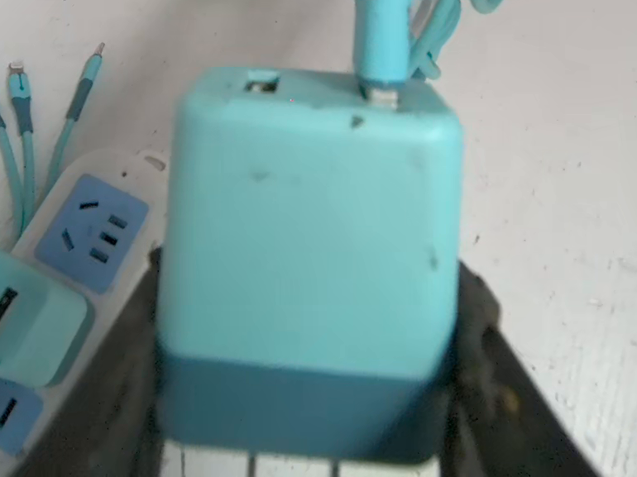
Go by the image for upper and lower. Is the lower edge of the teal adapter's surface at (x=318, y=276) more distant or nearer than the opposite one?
More distant.
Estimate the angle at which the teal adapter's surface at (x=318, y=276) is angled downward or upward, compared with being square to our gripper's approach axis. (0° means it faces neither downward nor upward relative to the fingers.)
26 deg upward.
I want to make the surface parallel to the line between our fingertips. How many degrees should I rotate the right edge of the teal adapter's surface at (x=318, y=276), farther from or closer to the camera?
Turn it 3 deg farther from the camera.
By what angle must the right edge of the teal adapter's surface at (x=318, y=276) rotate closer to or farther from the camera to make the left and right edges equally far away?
0 deg.
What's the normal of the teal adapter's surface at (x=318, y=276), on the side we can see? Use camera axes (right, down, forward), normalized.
x=0.00, y=0.42, z=-0.91
